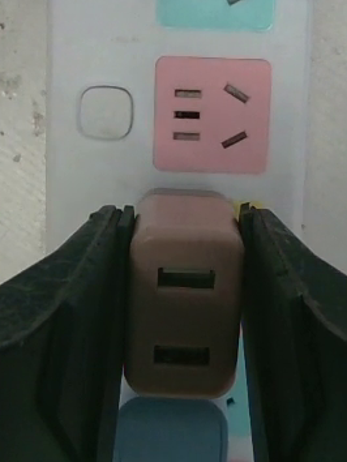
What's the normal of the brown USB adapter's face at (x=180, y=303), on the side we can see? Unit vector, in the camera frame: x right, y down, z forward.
(0.01, 0.25, -0.97)
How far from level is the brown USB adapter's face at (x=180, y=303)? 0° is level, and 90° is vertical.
3°
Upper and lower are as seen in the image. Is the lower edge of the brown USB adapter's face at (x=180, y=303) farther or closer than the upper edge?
Farther
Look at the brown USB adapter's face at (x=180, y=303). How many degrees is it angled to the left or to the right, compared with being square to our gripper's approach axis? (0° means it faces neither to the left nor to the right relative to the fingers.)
Right by 3°
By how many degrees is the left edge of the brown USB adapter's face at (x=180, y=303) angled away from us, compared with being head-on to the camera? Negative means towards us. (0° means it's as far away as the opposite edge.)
-1
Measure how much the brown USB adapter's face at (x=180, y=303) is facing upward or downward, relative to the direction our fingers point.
Up by 44°
